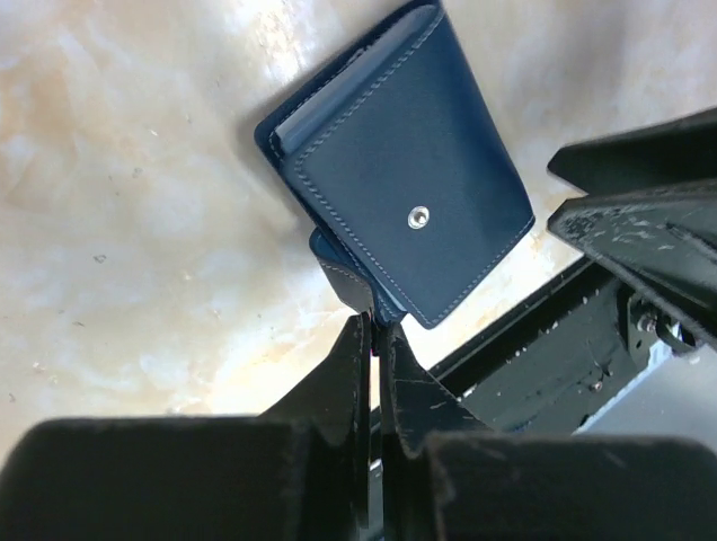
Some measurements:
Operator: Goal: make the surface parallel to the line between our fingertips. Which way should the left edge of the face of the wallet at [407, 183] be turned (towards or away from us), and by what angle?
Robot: Turn it 31° away from us
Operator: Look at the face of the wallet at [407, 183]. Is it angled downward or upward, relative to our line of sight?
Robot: Down
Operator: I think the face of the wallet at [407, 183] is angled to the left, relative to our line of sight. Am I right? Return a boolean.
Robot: False
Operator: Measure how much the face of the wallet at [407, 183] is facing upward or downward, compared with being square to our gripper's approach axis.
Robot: 23° up
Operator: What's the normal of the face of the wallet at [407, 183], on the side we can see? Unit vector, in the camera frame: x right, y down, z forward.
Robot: (0.49, 0.39, -0.78)
